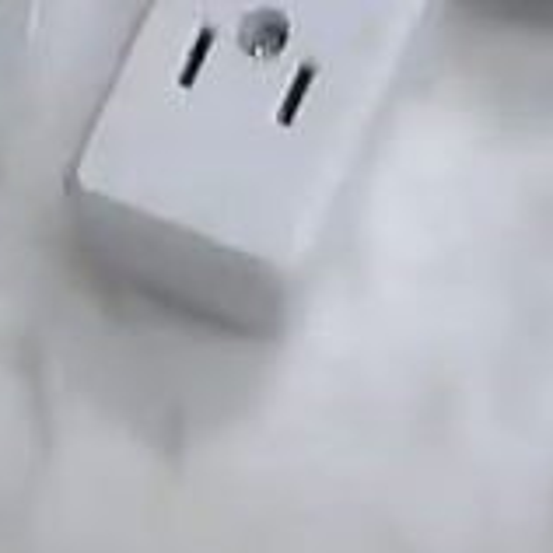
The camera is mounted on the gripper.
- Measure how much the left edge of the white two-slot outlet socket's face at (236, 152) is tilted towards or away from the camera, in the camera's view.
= 5° away from the camera
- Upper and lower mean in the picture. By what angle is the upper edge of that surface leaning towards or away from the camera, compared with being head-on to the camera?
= 26° away from the camera
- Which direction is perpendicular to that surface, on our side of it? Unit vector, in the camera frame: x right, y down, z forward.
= (-0.05, -0.38, -0.92)
